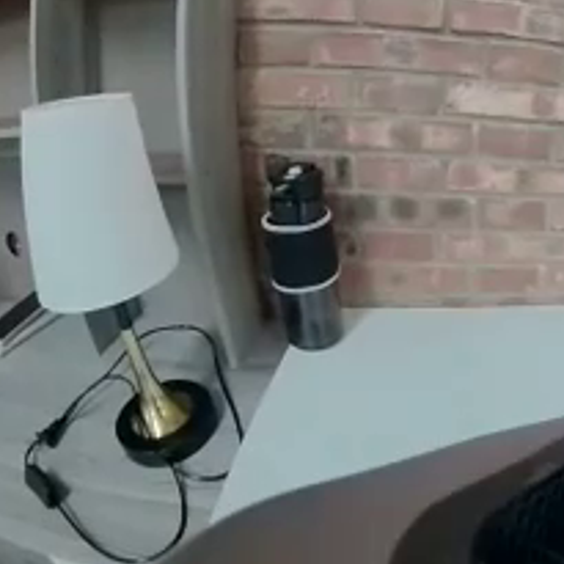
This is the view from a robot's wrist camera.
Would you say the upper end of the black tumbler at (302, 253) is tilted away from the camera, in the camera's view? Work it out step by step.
Ends: upper (296, 157); lower (316, 350)
Axis, lower to upper (right, down, forward): (-0.13, -0.90, -0.43)
Result: No
